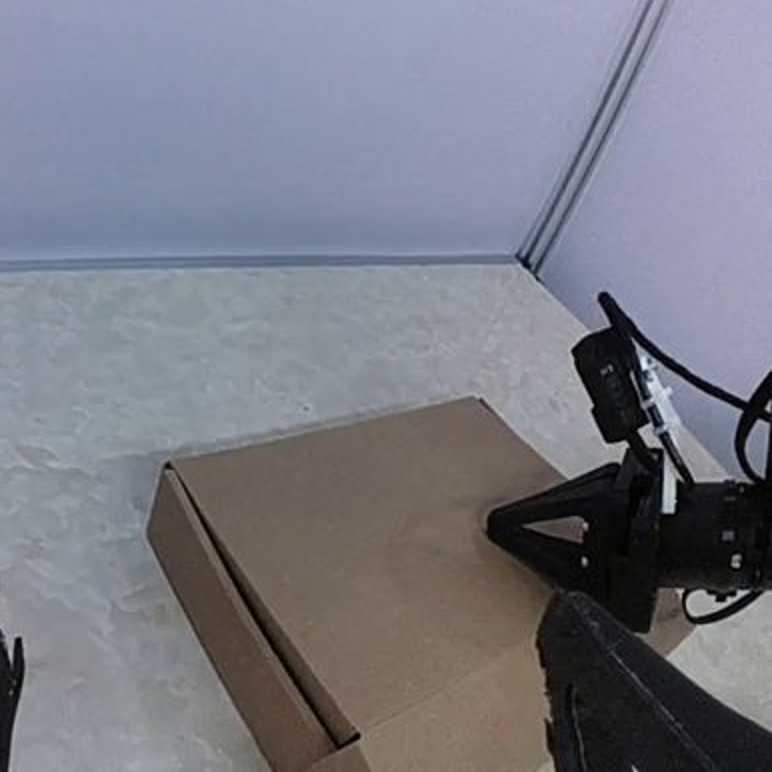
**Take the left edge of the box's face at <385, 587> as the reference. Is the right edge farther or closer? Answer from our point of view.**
Farther.

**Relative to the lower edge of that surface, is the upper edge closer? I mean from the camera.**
No.

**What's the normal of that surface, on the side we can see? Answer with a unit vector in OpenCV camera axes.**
[0.33, -0.77, -0.54]

